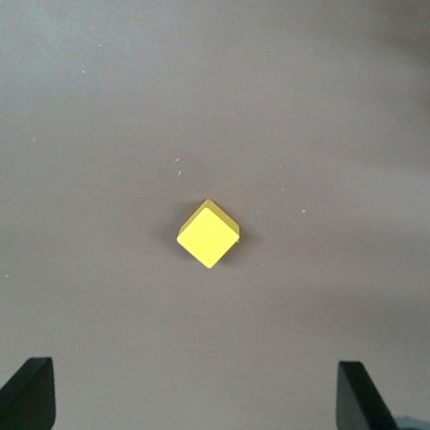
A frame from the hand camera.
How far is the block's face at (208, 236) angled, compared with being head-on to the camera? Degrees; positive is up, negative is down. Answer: -15
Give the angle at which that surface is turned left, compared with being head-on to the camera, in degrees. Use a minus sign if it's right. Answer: 3
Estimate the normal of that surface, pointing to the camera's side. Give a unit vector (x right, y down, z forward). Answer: [-0.04, 0.21, -0.98]
